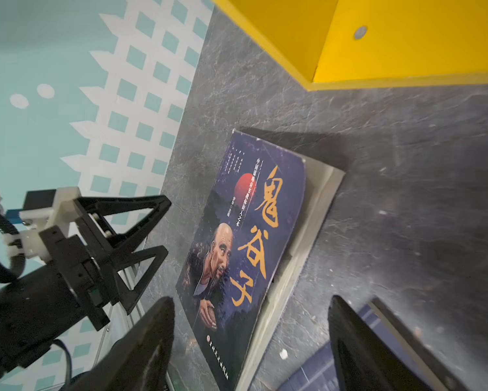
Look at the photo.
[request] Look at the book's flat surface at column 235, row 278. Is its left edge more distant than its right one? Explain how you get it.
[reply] Normal (right, down, forward): x=-0.77, y=-0.18, z=-0.61
Result: Yes.
